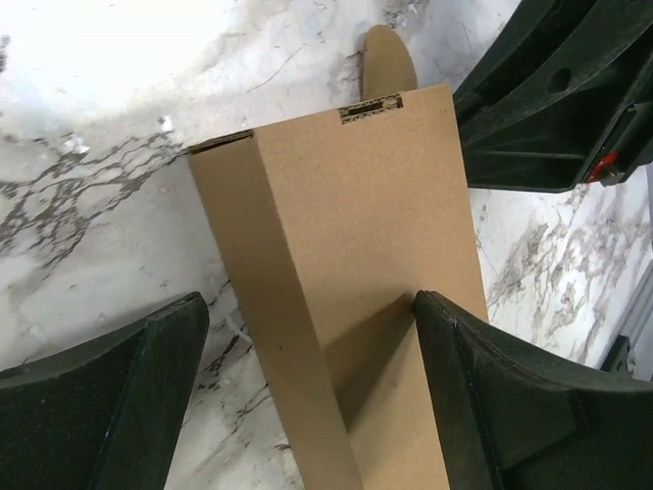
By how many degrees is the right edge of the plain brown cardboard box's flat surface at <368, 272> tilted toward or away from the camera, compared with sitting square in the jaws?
away by 38 deg
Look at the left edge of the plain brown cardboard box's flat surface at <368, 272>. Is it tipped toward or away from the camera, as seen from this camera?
toward
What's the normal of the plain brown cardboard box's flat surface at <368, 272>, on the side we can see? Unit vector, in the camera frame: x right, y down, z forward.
(0.62, 0.06, -0.79)
